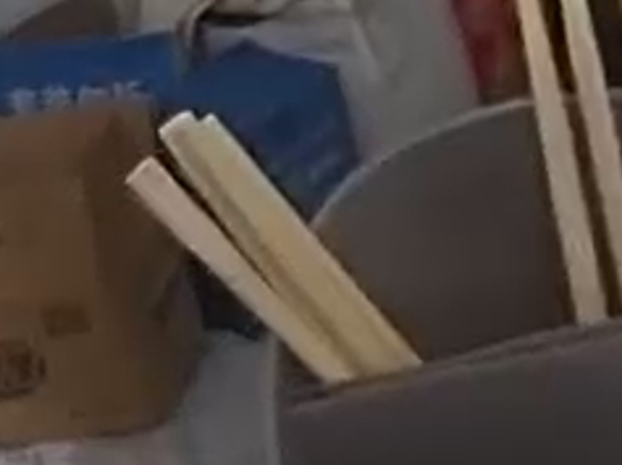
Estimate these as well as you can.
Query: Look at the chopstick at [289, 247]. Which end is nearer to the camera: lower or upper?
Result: upper
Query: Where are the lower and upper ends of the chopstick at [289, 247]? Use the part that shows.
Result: [403, 377] and [176, 116]
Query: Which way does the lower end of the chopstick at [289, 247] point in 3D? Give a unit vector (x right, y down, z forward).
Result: [0.64, 0.73, 0.24]
